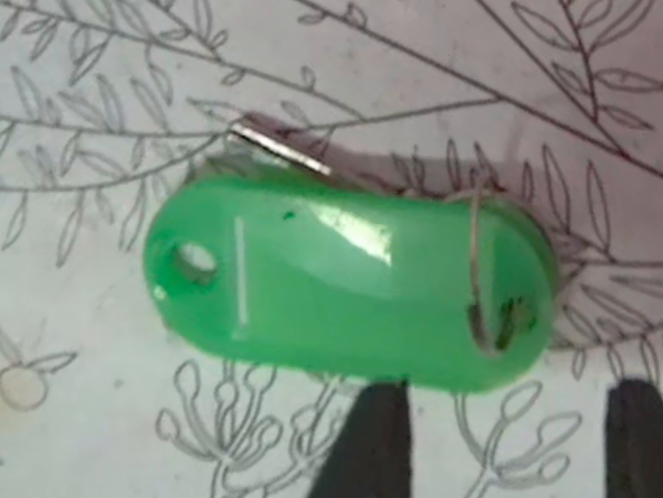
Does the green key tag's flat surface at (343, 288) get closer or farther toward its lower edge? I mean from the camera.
Farther
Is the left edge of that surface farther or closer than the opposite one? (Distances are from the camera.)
Farther
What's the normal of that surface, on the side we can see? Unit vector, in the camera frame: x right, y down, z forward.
x=-0.31, y=0.43, z=-0.85
